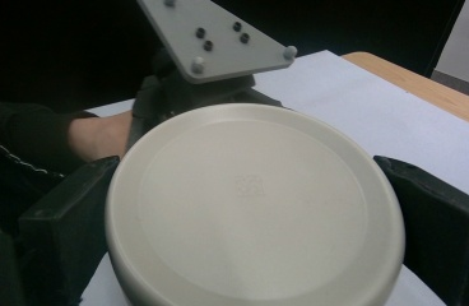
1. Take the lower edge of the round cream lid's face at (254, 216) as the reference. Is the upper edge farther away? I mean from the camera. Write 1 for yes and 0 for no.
1
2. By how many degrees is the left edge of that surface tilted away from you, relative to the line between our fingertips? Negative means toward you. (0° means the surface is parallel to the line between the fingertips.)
-1
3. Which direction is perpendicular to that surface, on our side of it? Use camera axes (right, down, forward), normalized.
x=0.06, y=-0.66, z=-0.75
